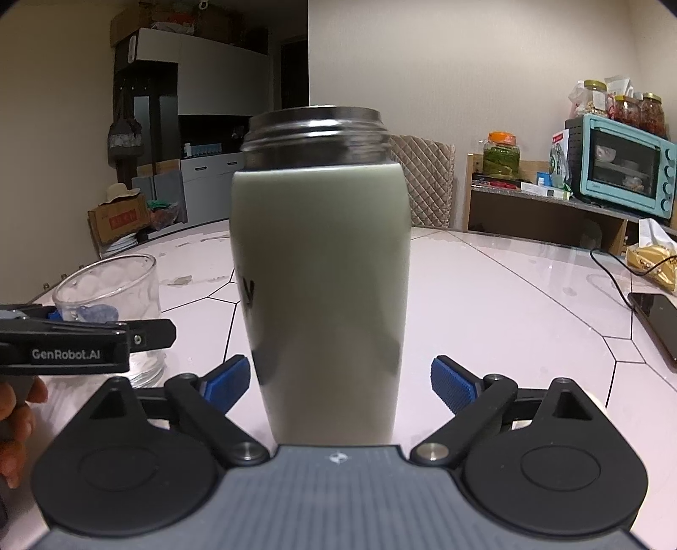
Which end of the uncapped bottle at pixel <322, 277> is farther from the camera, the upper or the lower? lower
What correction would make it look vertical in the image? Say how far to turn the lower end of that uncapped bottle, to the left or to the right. turn it 4 deg left
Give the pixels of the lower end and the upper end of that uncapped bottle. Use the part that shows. <335, 448> and <312, 106>
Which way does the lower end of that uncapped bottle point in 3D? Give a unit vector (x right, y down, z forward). (0.05, 0.97, 0.26)
